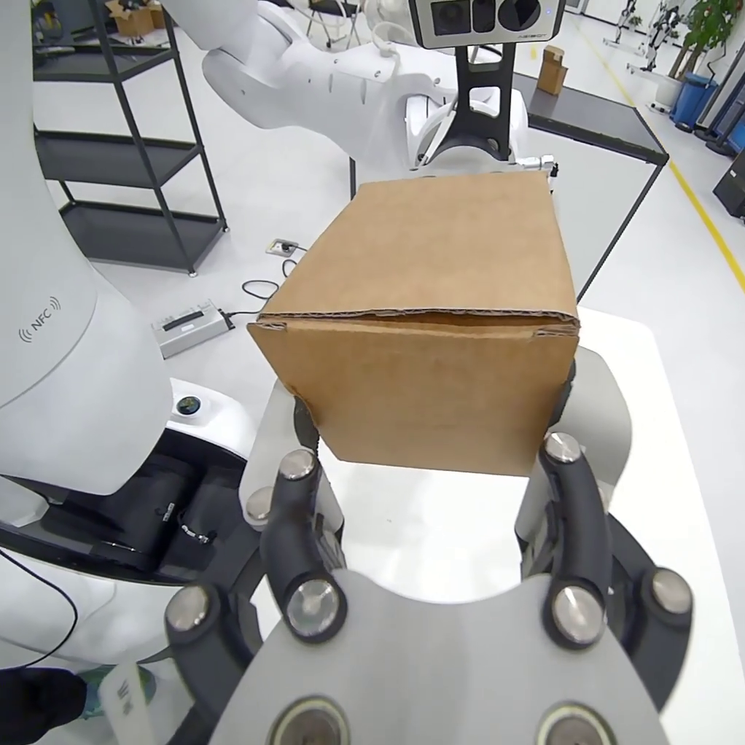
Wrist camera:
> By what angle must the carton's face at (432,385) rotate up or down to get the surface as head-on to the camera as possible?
Turn it 45 degrees up
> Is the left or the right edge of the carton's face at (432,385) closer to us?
Right
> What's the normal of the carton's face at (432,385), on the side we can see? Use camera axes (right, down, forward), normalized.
x=-0.26, y=0.67, z=-0.70
